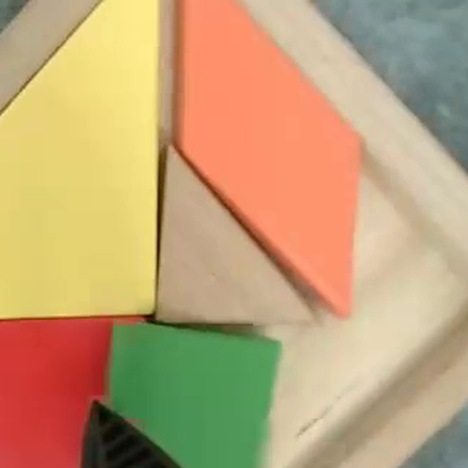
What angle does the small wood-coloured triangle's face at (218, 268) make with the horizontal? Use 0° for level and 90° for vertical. 1 deg
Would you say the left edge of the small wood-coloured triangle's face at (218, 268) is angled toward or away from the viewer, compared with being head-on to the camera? Toward
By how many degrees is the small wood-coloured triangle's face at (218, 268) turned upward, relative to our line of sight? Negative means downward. -4
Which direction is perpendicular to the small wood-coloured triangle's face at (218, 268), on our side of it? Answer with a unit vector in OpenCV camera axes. x=0.31, y=0.02, z=-0.95
